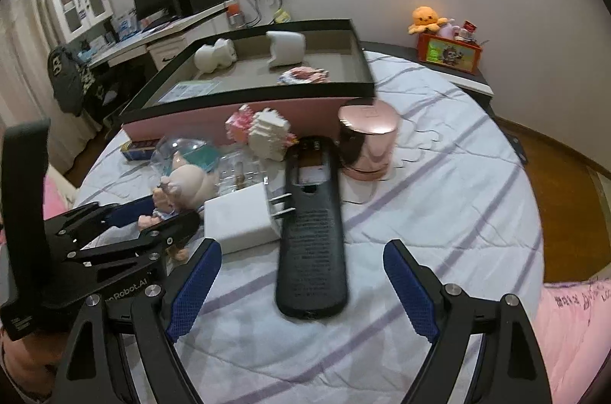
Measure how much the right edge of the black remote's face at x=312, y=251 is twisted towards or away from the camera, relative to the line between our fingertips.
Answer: Towards the camera by 9 degrees
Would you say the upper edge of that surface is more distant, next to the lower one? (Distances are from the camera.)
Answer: Yes
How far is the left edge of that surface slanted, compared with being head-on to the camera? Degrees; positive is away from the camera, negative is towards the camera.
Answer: 7
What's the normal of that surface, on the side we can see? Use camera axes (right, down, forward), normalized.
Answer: [-0.14, -0.54, -0.83]
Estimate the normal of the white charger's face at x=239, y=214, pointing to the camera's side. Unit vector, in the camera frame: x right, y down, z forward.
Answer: [-0.17, -0.50, -0.85]
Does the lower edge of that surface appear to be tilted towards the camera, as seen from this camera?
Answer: Yes
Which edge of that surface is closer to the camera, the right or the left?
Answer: The right edge
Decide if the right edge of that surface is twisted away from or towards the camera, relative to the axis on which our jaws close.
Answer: Towards the camera
